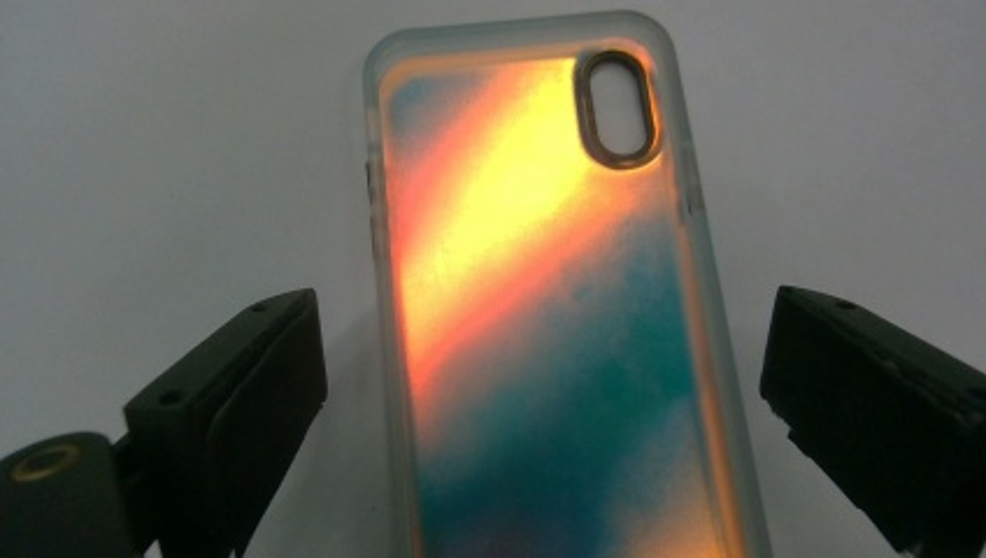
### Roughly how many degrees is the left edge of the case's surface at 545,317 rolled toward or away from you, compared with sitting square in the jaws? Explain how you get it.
Normal (right, down, forward): x=0.02, y=-0.18, z=-0.98
Line between the fingertips: x=1.00, y=0.00, z=0.00
Result: 1° toward me

